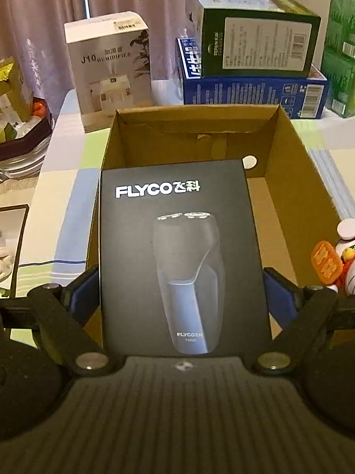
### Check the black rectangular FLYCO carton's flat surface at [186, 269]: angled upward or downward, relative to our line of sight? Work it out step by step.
Normal (right, down, forward): [-0.03, -0.30, -0.95]
Result: up

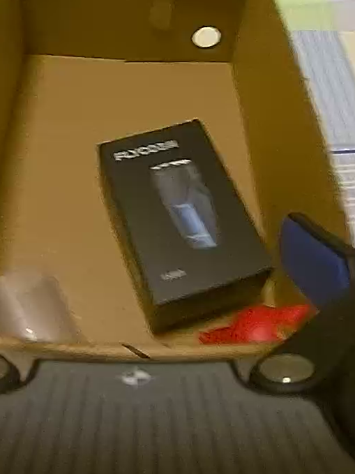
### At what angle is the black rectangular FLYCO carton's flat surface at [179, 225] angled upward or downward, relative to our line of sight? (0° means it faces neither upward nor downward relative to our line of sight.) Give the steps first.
Normal (right, down, forward): [0.10, -0.46, -0.88]
Result: up by 29 deg

